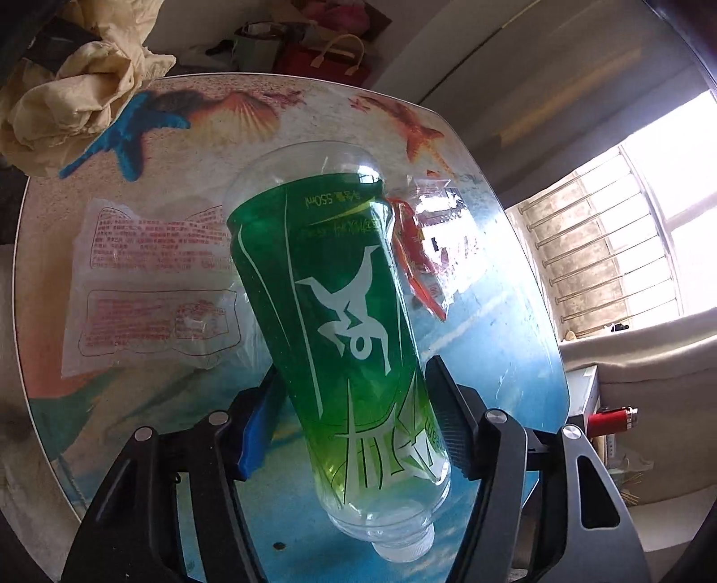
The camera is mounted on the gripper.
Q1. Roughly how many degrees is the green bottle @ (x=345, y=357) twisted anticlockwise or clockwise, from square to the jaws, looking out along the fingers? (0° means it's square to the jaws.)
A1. anticlockwise by 16°

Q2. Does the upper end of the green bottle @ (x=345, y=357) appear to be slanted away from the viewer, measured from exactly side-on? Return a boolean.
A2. false

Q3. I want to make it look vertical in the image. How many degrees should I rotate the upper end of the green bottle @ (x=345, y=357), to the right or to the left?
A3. turn it to the right by 17°

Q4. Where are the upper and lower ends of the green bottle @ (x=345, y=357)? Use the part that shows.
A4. (x=288, y=146) and (x=412, y=560)

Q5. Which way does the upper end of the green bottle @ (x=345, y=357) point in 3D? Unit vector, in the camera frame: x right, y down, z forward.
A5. x=-0.26, y=-0.96, z=-0.08

